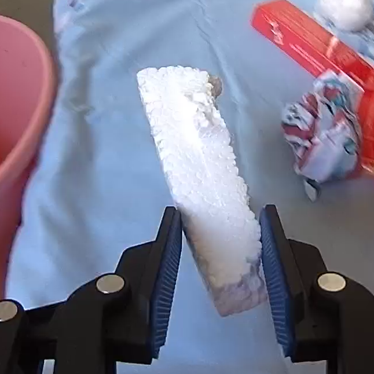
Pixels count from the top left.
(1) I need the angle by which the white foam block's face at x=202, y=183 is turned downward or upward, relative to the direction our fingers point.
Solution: Up by 40°.
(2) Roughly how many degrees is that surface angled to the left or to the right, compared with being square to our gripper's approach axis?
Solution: Left by 3°.
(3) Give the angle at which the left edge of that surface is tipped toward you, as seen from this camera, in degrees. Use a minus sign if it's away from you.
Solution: -5
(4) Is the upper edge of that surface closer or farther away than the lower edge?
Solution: Farther away.
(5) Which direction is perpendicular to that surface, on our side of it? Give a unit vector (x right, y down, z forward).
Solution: (-0.12, -0.27, -0.96)
